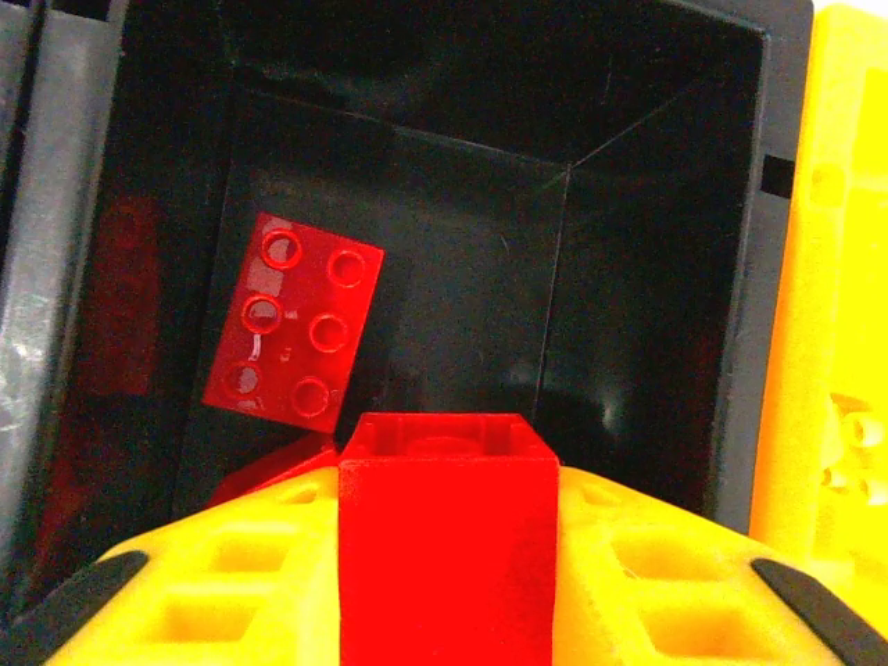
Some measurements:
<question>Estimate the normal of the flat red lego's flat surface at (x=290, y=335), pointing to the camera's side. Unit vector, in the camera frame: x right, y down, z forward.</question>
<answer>[0.23, -0.01, -0.97]</answer>
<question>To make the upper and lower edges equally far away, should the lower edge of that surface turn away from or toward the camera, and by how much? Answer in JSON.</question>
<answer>{"turn": "away", "degrees": 1}</answer>
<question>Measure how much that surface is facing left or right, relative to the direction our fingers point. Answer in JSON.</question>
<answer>{"direction": "right", "degrees": 16}</answer>
